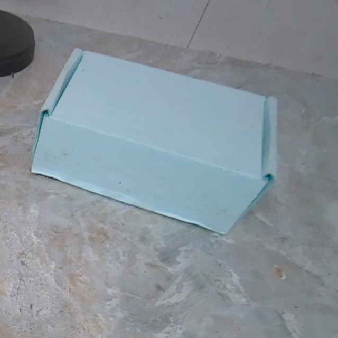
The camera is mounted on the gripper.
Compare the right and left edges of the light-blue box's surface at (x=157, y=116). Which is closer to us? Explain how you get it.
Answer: Normal (right, down, forward): x=0.39, y=-0.77, z=-0.51
Result: The left edge
